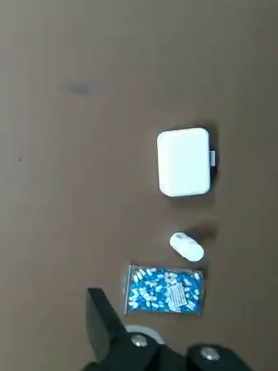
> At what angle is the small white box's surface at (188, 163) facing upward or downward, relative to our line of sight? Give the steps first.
Normal (right, down, forward): (0.28, 0.16, -0.95)
Result: Downward by 6°
